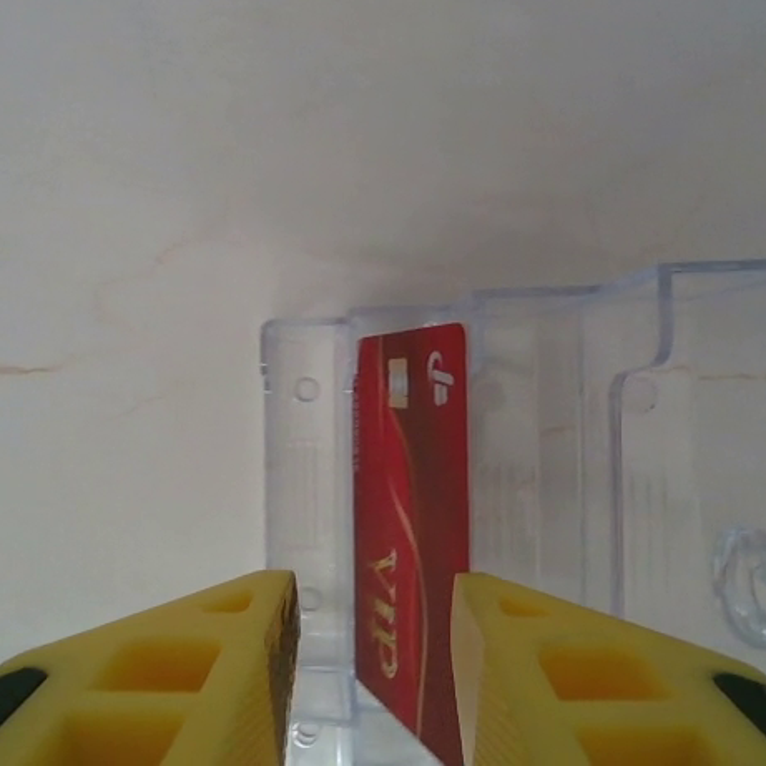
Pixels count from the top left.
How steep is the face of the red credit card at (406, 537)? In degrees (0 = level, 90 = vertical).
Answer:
63°
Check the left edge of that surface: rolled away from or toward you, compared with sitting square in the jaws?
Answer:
Away from me
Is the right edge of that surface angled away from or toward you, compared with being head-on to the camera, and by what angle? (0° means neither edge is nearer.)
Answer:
64° toward me
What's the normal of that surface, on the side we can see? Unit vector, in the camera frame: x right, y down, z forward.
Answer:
[-0.91, -0.02, -0.41]
